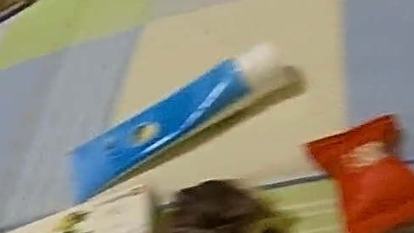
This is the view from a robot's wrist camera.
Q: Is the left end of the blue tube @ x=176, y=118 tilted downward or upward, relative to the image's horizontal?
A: Down.
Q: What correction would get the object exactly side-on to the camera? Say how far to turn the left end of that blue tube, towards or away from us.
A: Turn it 18° towards us.
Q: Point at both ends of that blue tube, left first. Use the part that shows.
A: x=67, y=184 and x=289, y=57
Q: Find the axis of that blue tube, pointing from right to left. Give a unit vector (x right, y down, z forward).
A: x=-0.85, y=0.47, z=0.25
